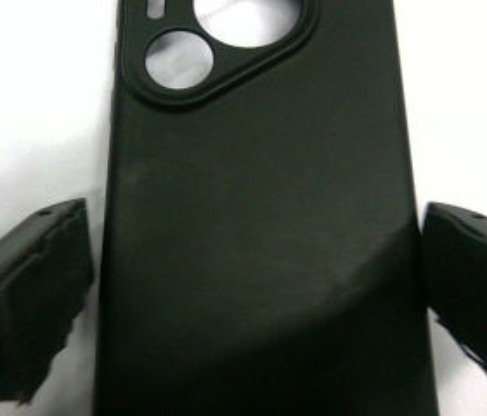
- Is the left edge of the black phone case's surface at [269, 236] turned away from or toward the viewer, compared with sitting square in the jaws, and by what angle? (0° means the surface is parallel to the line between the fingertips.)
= 0 degrees
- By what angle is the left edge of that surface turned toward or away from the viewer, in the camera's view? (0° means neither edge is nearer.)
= toward the viewer by 8 degrees
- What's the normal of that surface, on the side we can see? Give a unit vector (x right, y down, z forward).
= x=0.06, y=-0.17, z=-0.98
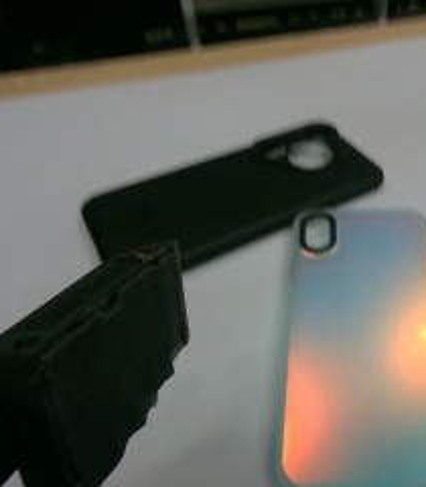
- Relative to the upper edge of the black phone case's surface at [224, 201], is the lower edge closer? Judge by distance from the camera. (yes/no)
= yes
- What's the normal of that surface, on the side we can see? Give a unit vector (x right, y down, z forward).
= x=-0.16, y=-0.68, z=-0.71
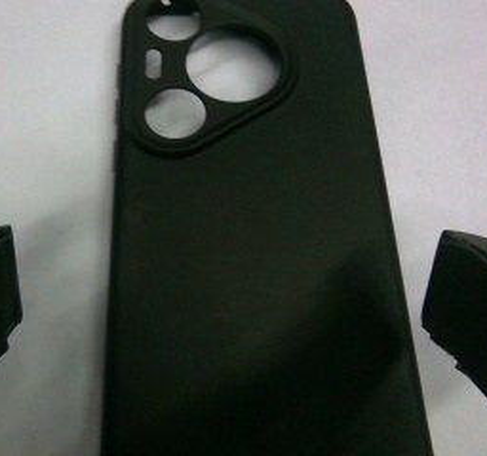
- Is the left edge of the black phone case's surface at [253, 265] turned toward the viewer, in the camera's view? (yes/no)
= yes
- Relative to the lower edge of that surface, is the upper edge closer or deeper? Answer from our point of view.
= deeper
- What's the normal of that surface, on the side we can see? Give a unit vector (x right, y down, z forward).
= x=0.13, y=-0.30, z=-0.94
